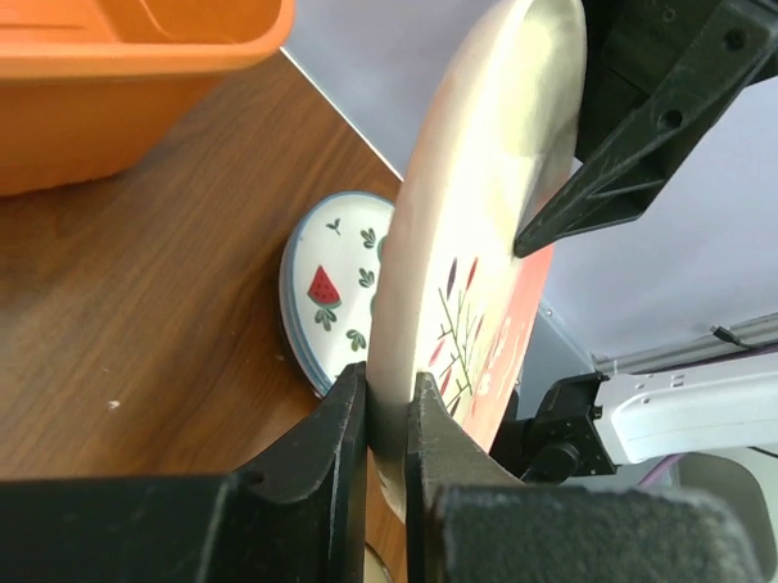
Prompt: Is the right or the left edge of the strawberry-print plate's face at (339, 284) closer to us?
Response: Left.

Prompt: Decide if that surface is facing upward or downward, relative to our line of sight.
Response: Up.

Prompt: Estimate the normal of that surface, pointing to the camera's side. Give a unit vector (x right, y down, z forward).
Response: [0.73, -0.28, -0.62]

